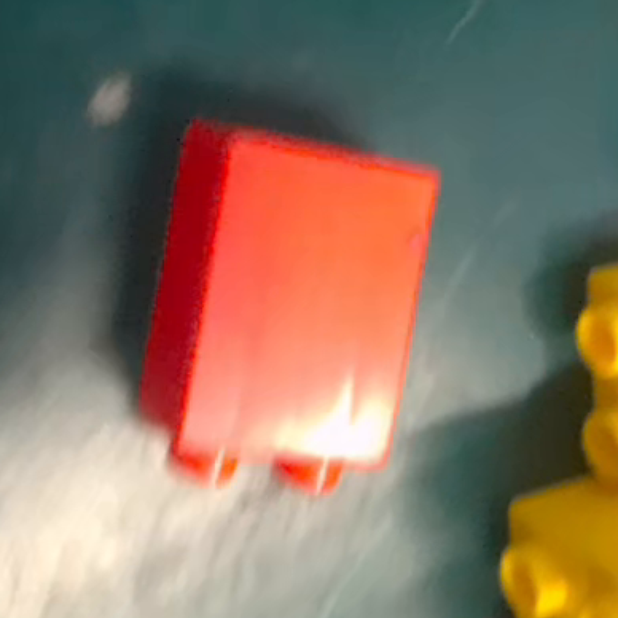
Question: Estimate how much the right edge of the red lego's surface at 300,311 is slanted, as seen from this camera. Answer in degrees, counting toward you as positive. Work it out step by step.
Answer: Normal (right, down, forward): [0.44, 0.26, -0.86]
Result: -27

